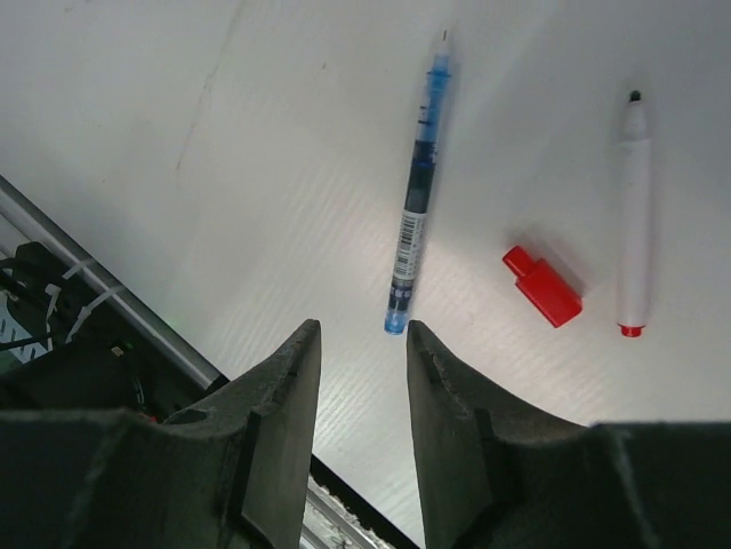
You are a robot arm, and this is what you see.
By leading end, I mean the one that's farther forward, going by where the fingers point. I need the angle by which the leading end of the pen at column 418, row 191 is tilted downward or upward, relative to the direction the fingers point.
60 deg upward

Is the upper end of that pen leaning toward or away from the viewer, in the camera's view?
toward the viewer

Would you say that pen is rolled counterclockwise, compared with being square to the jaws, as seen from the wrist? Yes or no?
no

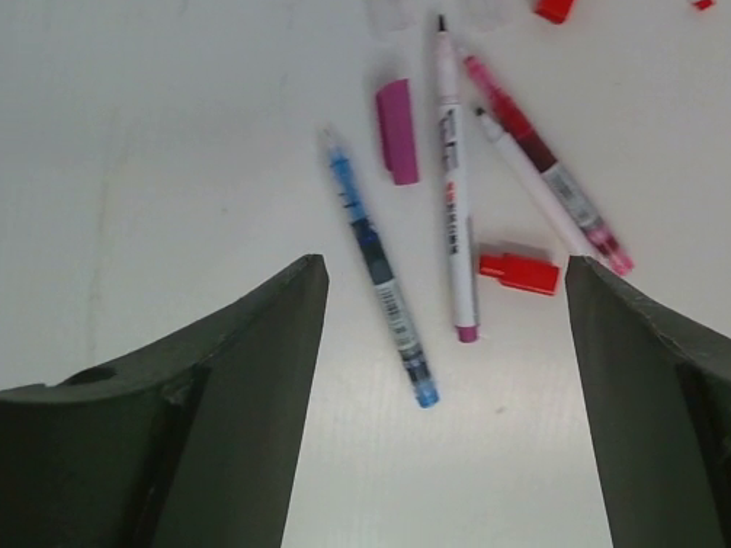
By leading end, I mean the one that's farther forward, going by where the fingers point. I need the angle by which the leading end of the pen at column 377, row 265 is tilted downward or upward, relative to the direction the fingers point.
47 deg upward

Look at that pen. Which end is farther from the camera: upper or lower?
the lower end

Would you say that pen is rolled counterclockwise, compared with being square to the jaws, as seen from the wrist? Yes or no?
yes

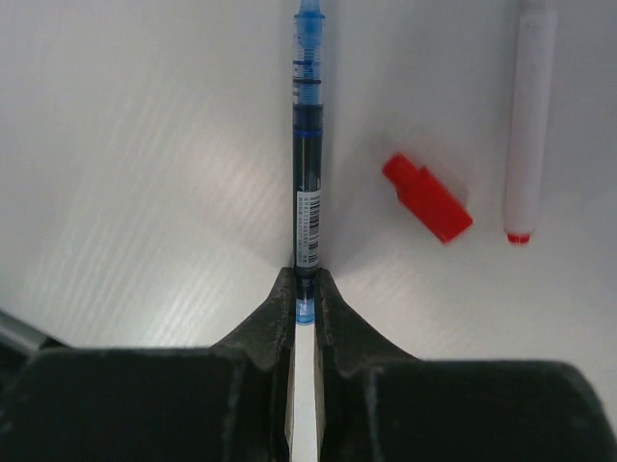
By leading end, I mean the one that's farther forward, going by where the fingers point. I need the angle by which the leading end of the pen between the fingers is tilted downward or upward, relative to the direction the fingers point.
64 deg upward

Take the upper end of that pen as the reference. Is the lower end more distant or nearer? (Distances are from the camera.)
more distant

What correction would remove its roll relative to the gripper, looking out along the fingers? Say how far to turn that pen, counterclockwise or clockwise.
turn it 1 deg counterclockwise

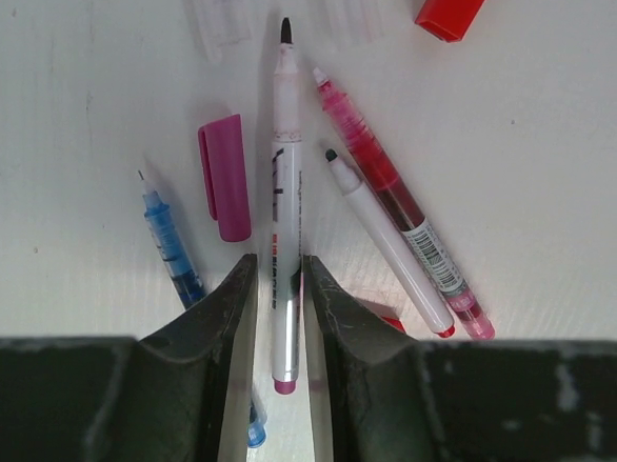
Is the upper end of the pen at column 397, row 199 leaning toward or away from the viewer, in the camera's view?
toward the viewer

